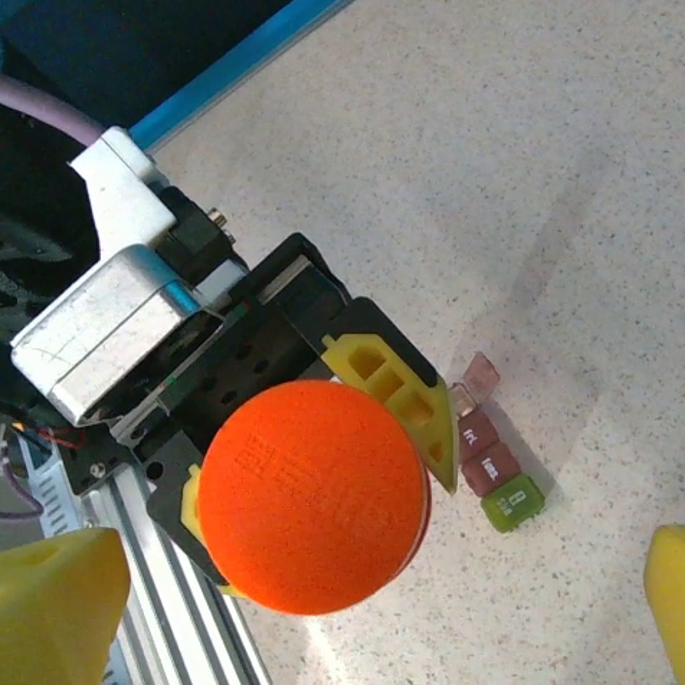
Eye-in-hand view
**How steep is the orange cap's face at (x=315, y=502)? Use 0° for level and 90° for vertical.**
17°

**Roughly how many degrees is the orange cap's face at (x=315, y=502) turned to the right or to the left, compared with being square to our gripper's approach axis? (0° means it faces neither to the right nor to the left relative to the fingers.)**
3° left

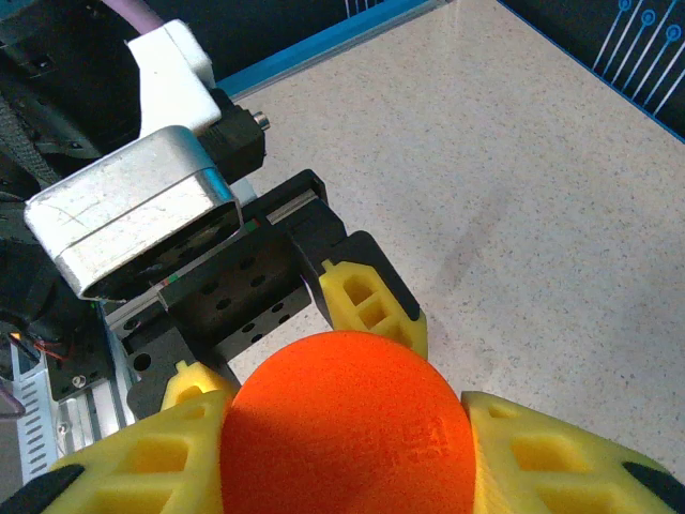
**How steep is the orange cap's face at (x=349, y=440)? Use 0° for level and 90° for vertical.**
7°

